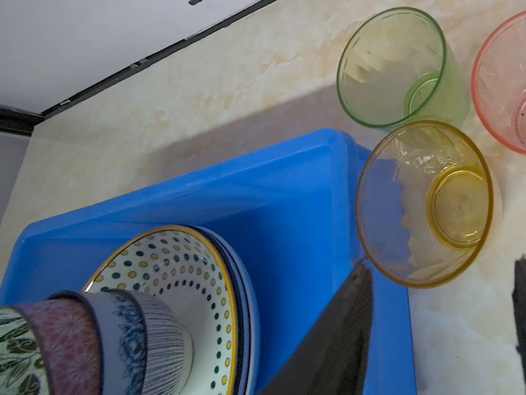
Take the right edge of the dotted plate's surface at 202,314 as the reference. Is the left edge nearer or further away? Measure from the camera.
Further away.
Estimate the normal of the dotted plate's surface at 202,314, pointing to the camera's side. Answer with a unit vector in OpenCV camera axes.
(-0.71, -0.14, -0.69)
